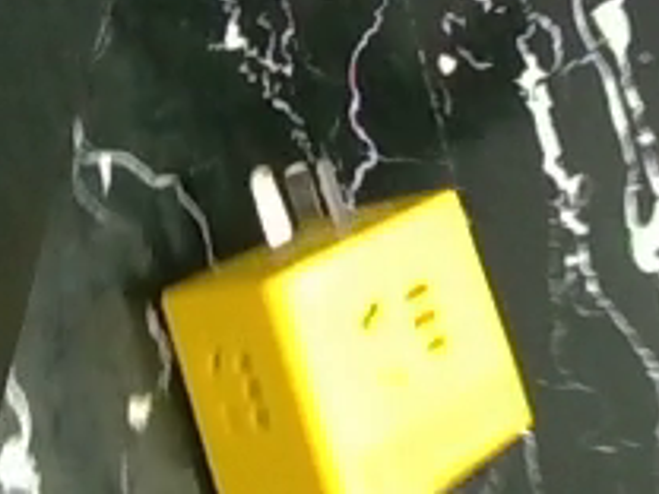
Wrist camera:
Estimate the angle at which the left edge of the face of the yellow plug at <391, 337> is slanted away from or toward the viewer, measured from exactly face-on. 35 deg toward
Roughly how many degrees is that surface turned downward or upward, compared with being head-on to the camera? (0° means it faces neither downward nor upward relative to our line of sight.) 3 deg up
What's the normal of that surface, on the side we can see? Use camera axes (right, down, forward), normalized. [0.53, -0.08, -0.84]
